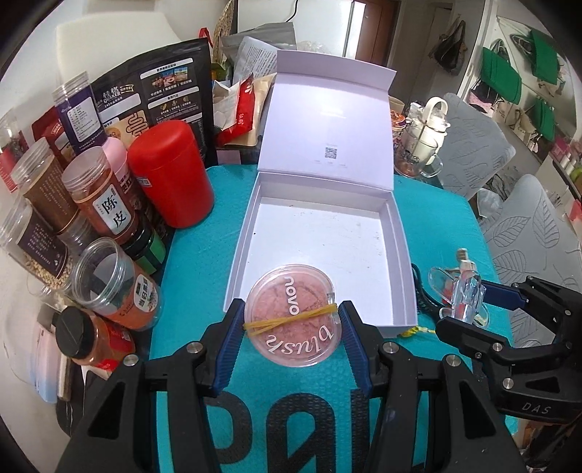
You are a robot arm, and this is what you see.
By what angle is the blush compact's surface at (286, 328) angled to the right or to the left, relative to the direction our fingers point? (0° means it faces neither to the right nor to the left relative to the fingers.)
Right by 12°

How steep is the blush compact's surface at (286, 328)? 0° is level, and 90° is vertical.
8°

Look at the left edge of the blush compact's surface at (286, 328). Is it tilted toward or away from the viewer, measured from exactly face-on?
Toward

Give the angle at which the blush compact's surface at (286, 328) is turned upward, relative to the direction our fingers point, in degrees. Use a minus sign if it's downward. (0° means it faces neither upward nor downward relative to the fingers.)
42

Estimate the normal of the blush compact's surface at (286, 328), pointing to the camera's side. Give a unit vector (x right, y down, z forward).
(0.18, -0.48, -0.86)

